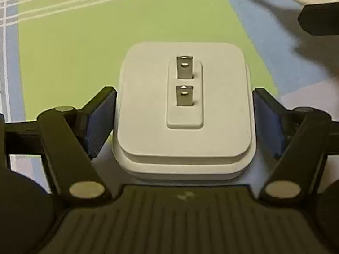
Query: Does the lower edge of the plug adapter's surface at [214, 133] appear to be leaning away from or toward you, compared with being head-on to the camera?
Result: toward me
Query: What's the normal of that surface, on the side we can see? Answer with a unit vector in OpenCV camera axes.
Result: [-0.03, -0.33, -0.94]
